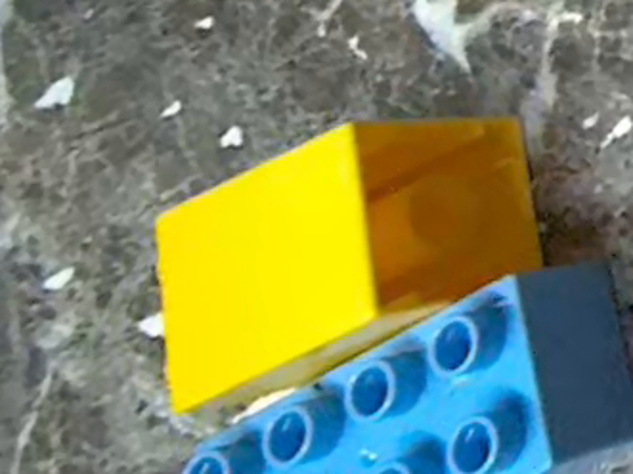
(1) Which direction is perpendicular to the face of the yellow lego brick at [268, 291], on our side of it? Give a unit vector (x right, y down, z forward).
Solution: (-0.77, 0.02, -0.64)
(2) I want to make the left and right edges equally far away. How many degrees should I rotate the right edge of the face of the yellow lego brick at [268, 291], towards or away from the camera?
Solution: turn it 51° away from the camera
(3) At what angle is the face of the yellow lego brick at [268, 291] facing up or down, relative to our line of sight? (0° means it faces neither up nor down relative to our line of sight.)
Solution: 3° down
